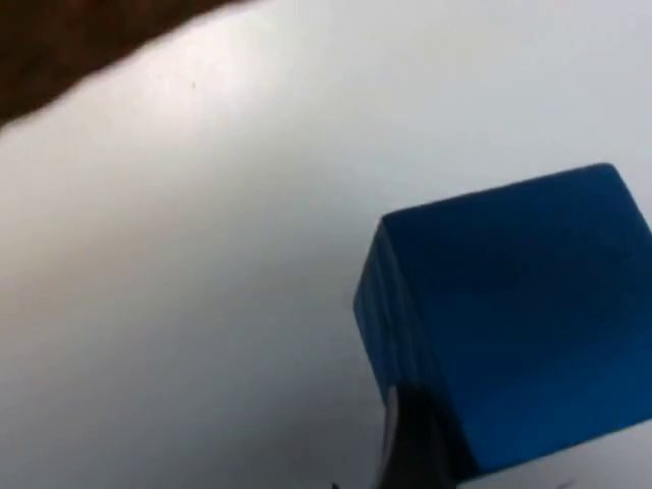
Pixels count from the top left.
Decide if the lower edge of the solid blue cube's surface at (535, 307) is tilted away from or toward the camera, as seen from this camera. Toward
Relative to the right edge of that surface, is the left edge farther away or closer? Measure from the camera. Closer
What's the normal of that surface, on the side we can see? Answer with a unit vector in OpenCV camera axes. [0.08, -0.43, -0.90]
